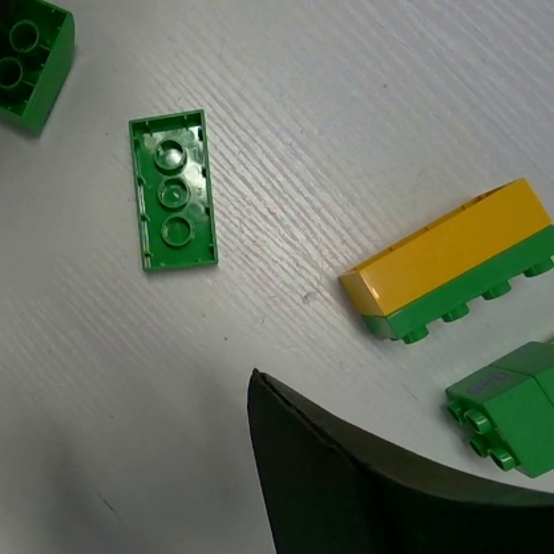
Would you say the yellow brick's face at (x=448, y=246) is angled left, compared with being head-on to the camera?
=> no
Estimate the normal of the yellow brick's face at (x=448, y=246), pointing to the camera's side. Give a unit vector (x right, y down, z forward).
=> [0.09, -0.07, -0.99]
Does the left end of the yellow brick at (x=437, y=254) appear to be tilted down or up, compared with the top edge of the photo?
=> down
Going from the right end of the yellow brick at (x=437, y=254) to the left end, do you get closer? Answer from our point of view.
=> yes
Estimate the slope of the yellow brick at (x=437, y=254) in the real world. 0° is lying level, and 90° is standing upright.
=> 1°
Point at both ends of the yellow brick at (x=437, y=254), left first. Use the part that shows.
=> (x=353, y=301) and (x=539, y=197)
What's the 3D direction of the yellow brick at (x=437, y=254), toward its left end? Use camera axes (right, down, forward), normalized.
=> [-0.85, 0.51, -0.11]
